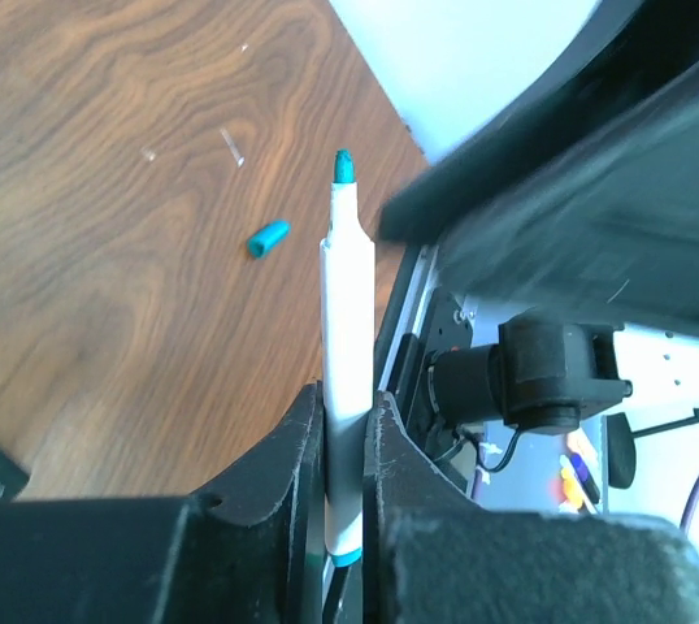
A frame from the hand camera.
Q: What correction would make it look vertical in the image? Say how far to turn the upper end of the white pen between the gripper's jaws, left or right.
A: 0 degrees
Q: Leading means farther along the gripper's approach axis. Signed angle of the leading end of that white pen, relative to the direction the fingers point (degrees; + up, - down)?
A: 58
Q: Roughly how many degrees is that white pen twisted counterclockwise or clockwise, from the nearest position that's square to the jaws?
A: clockwise by 1 degree
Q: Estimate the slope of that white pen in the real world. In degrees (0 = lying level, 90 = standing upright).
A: 22 degrees
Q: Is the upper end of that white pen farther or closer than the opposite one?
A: closer
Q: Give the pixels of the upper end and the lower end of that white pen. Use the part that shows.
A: (348, 150) and (345, 565)
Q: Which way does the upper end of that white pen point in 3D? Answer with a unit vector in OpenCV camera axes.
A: [0.01, -0.96, -0.28]
